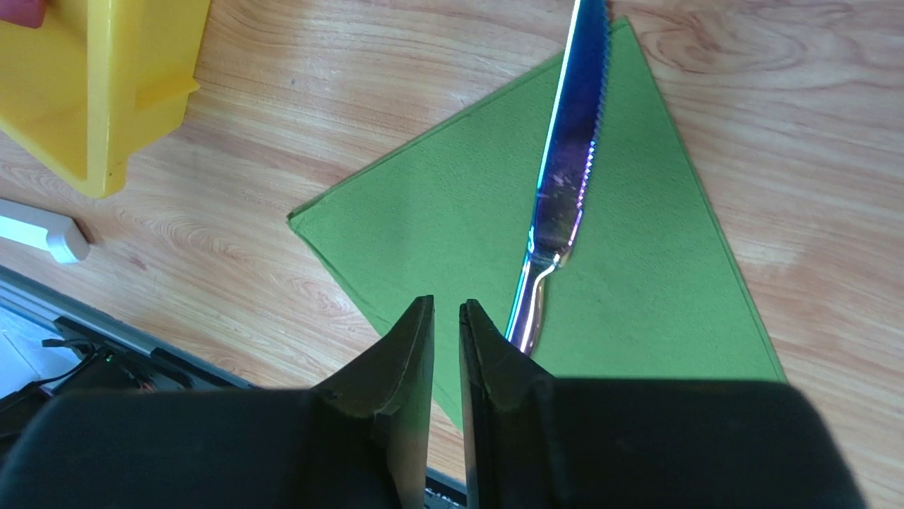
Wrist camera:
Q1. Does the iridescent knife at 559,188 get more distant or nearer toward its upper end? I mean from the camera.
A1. nearer

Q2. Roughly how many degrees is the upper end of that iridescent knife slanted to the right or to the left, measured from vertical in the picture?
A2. 13 degrees right

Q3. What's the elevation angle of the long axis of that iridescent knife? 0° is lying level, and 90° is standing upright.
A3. 1 degree

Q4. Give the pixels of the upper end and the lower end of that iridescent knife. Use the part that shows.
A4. 602,0 and 520,353

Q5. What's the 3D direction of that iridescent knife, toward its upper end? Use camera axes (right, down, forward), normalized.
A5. (0.06, -0.78, -0.62)

